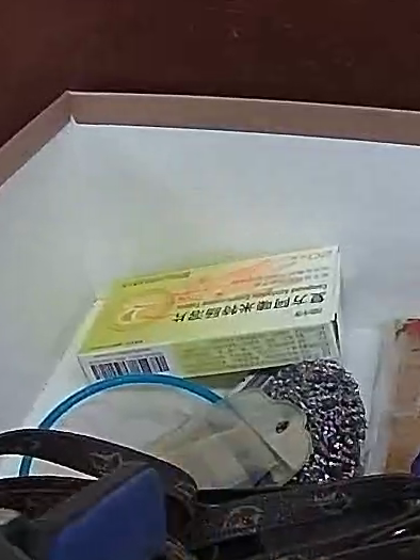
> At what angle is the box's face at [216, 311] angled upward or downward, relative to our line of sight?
58° upward.
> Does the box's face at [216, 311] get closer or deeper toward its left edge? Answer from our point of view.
Deeper.
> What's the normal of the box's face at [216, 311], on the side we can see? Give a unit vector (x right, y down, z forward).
(-0.29, -0.83, -0.48)
